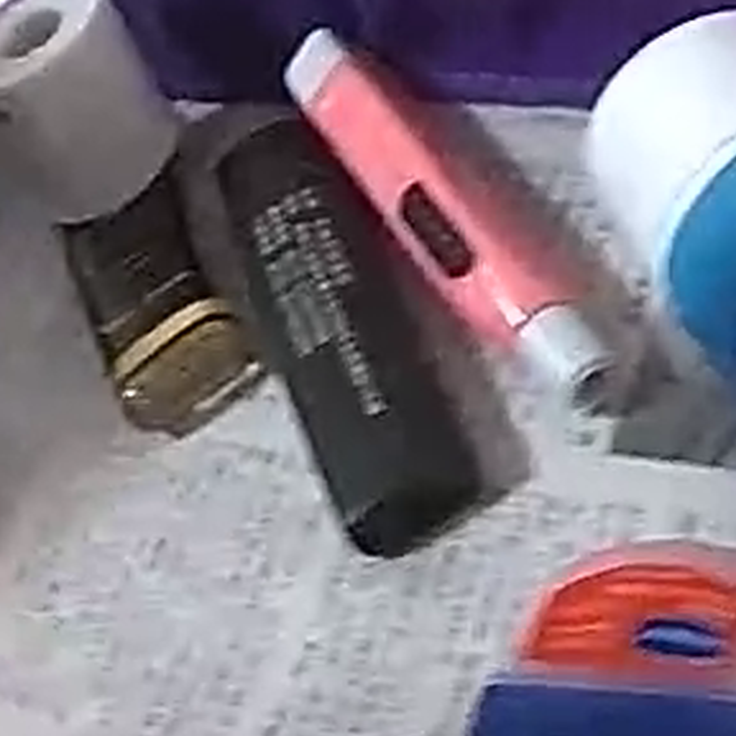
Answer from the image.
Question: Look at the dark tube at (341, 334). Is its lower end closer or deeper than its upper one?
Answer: closer

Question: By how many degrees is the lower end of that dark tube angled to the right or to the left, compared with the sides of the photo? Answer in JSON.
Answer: {"direction": "right", "degrees": 21}

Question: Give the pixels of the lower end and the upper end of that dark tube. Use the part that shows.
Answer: (426, 543) and (266, 122)

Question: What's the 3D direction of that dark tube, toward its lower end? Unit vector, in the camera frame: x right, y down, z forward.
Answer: [0.29, 0.68, -0.67]

